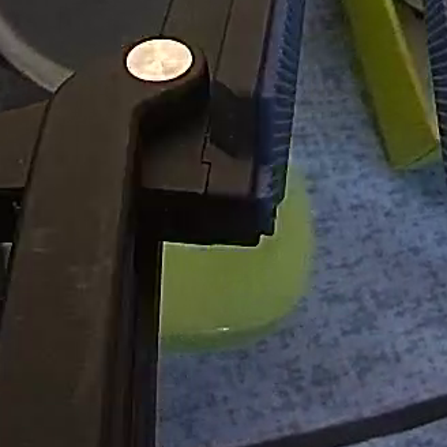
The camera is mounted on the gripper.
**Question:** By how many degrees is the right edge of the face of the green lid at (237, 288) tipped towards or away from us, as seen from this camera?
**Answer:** Away by 13 deg.

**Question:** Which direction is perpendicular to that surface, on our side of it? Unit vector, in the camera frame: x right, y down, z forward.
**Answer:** [0.22, -0.12, -0.97]

